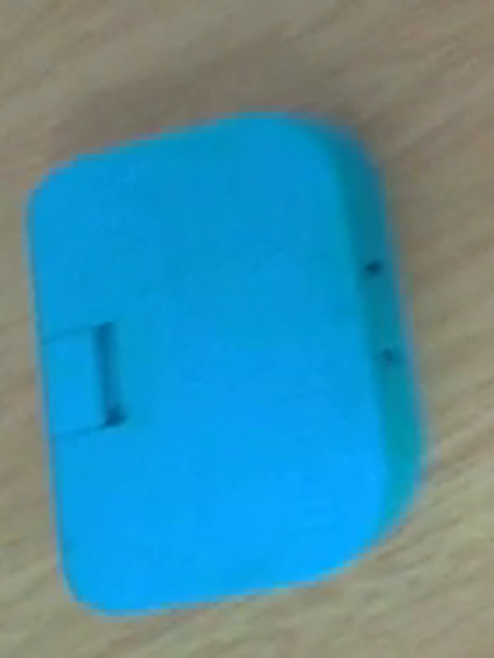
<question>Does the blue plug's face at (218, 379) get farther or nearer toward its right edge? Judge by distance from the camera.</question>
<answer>nearer</answer>
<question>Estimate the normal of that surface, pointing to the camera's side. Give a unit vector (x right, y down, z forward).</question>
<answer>(-0.42, 0.05, -0.91)</answer>
